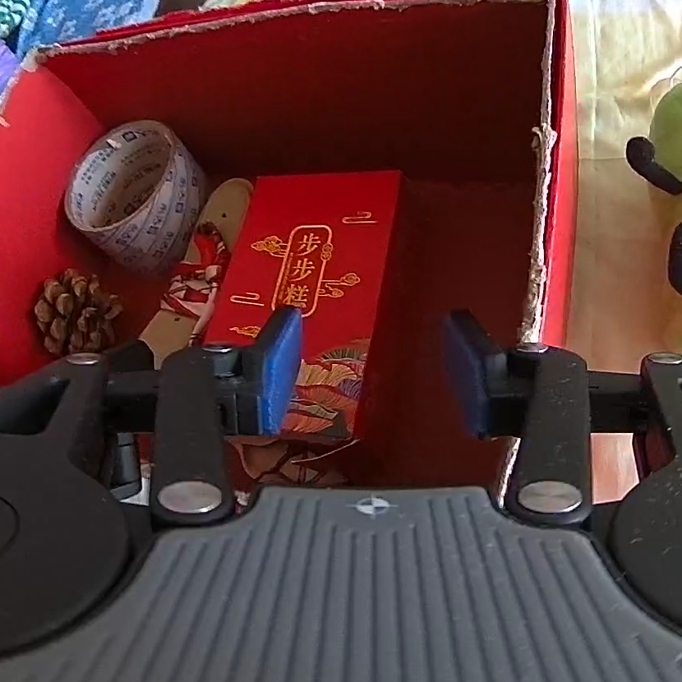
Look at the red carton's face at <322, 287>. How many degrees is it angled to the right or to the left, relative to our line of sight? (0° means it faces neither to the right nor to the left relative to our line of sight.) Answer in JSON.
{"direction": "left", "degrees": 24}
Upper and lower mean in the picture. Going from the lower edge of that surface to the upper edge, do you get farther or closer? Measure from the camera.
Farther.
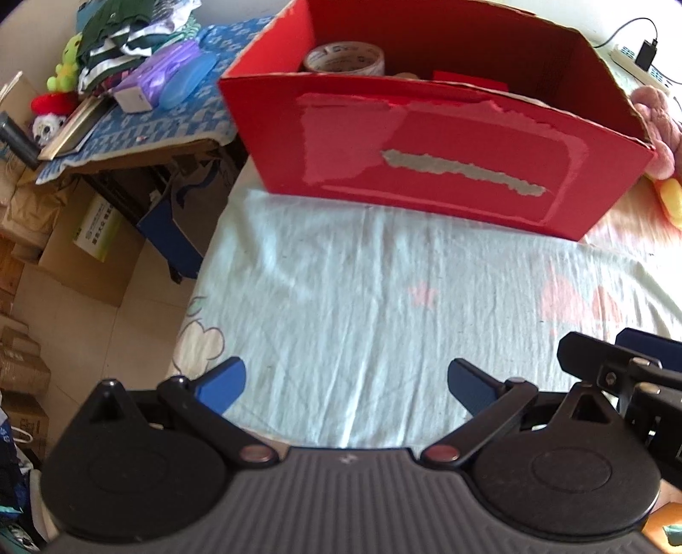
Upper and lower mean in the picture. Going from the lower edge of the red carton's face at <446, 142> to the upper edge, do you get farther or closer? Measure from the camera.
Closer.
